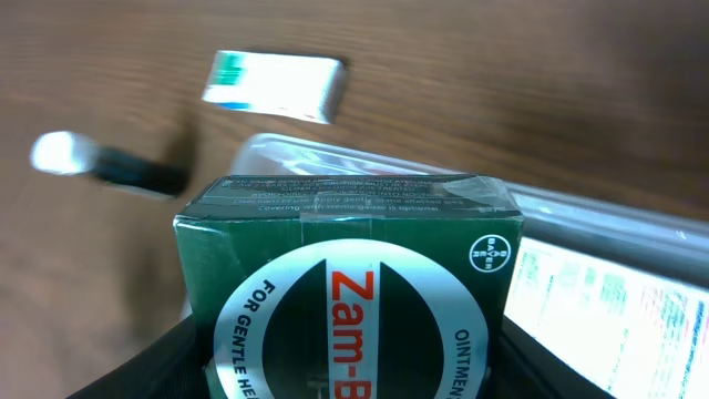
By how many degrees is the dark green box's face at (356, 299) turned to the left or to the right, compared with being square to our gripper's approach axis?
Right by 1 degree.

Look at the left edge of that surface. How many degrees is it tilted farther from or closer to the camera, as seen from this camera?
Closer by 1 degree.

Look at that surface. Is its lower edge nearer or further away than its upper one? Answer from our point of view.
Further away.

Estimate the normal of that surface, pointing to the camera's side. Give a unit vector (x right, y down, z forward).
[0.01, 0.33, -0.94]

